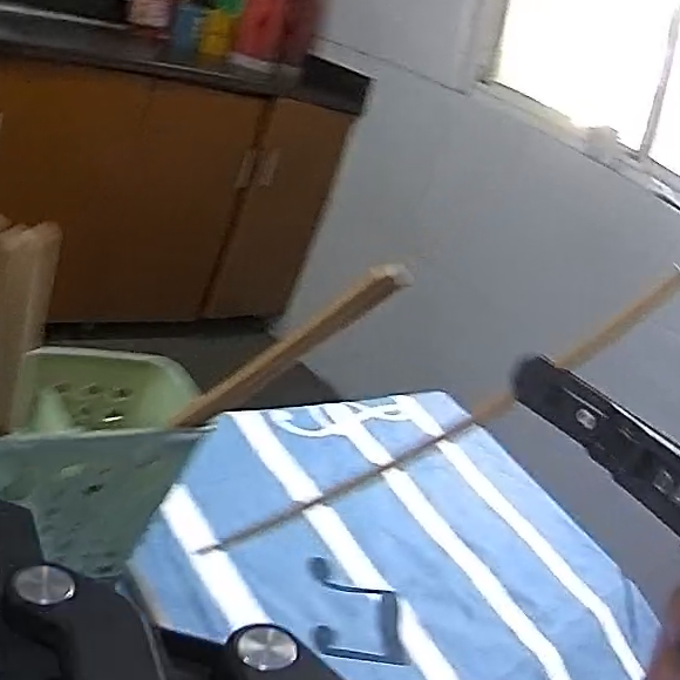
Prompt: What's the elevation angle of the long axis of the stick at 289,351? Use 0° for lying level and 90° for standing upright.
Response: 59°.

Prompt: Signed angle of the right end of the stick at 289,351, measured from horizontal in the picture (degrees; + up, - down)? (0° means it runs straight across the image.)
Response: 35

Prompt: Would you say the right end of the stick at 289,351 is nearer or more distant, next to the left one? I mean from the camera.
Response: Nearer.

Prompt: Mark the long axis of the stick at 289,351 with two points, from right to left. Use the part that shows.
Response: 405,266 and 168,429

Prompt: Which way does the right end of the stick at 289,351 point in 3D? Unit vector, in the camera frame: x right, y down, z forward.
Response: (0.83, -0.54, -0.18)

